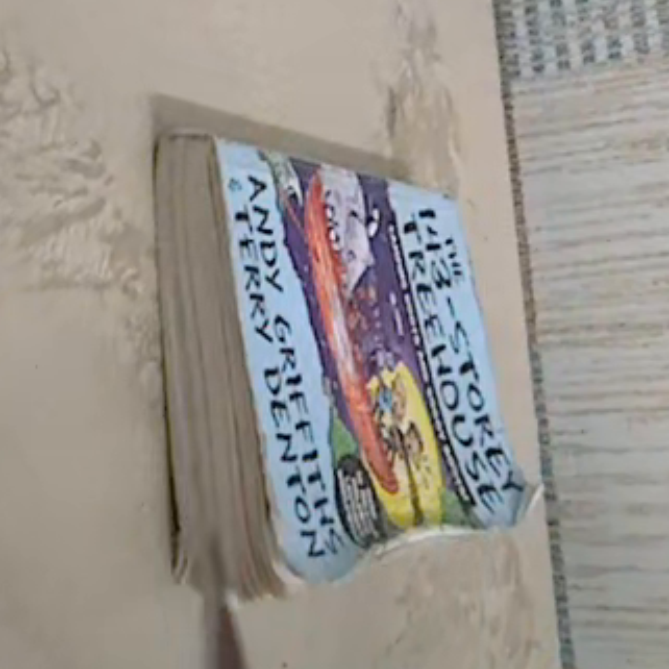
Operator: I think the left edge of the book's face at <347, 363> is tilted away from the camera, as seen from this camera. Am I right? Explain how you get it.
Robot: Normal (right, down, forward): [0.88, -0.20, -0.43]
Result: No
